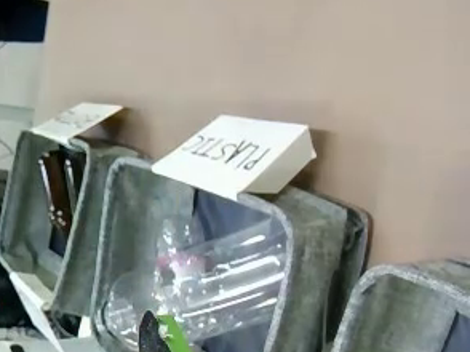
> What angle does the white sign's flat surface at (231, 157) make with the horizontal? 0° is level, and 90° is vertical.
50 deg
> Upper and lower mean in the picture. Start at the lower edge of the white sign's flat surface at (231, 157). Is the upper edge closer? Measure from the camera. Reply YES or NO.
NO
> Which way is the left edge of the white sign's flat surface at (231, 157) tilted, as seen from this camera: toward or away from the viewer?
away
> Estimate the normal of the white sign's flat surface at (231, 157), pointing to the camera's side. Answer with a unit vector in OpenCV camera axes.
x=-0.35, y=-0.80, z=-0.49
